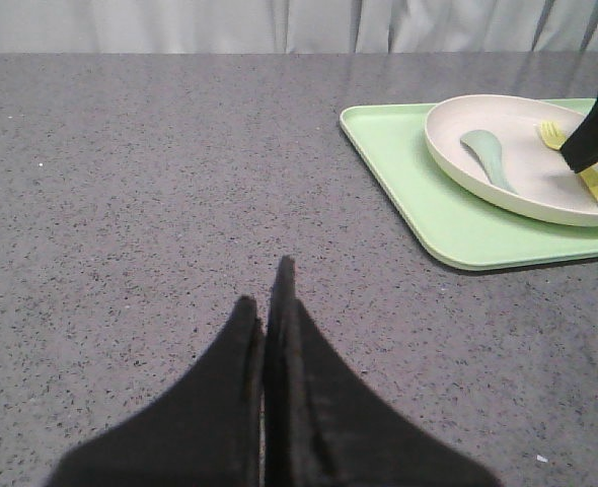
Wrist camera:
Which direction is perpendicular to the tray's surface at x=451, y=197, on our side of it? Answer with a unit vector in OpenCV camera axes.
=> (0.11, -0.75, -0.65)
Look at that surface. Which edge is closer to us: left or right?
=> the left edge
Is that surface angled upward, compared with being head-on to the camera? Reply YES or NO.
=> YES
